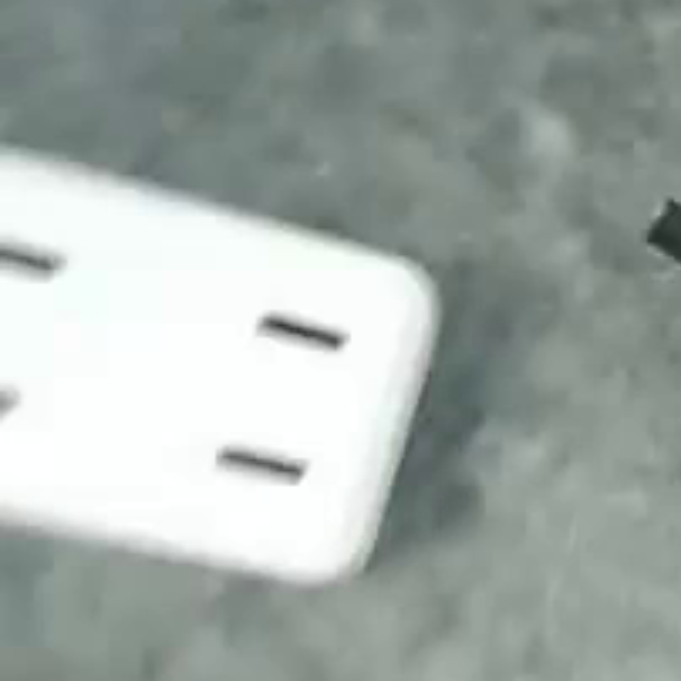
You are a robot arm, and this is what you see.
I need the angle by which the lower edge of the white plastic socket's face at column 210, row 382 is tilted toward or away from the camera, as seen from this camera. 6° toward the camera
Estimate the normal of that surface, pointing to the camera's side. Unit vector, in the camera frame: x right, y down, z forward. x=-0.02, y=-0.13, z=-0.99
